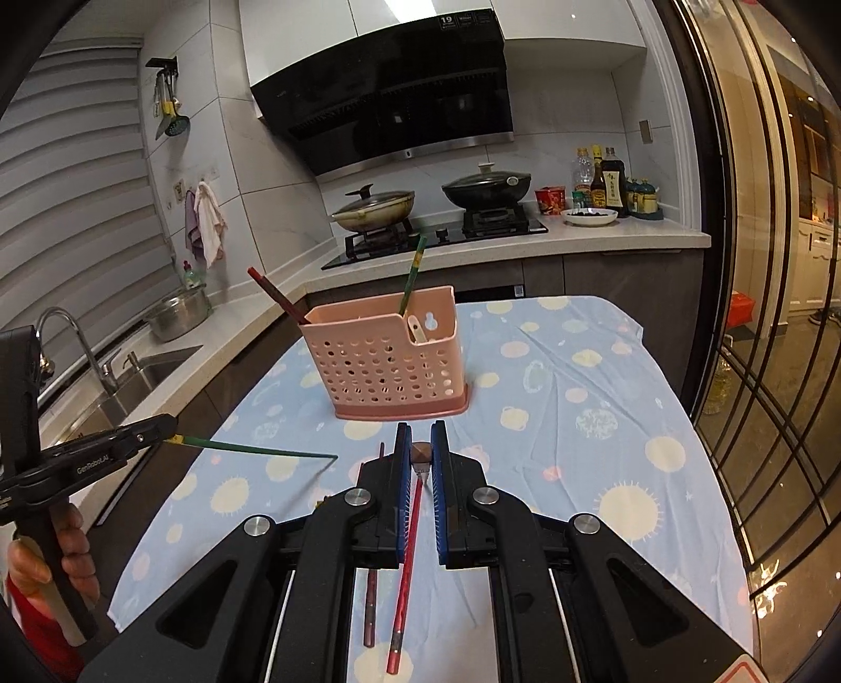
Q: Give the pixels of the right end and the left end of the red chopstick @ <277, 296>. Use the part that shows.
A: <307, 325> and <248, 268>
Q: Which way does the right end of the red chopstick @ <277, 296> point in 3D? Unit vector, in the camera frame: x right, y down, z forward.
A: x=0.51, y=0.61, z=0.61
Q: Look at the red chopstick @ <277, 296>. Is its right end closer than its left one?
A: No
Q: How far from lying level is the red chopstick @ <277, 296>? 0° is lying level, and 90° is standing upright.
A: 66 degrees
